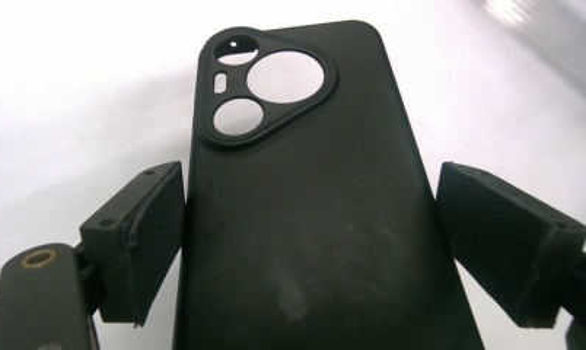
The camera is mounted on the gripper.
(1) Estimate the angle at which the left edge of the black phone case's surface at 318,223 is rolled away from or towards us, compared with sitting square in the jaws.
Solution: 4 degrees away
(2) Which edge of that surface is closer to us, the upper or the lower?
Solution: lower
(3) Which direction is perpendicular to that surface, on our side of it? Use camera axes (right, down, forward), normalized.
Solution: (-0.03, -0.45, -0.89)
